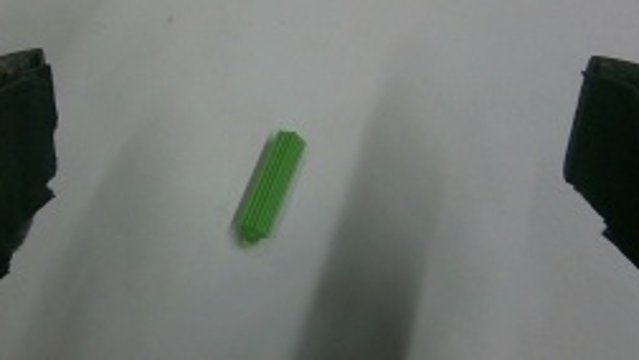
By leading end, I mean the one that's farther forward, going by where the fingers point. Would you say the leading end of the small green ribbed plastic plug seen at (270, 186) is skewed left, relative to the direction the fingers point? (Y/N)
N
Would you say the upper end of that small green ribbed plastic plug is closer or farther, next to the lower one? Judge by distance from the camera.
farther
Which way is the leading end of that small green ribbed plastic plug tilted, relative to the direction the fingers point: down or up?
up
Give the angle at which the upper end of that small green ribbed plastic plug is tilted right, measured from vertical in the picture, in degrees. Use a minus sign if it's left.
22
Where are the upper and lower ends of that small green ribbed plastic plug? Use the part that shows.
(292, 132) and (247, 243)
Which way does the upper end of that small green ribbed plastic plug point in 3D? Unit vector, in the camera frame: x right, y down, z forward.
(0.31, -0.85, 0.44)
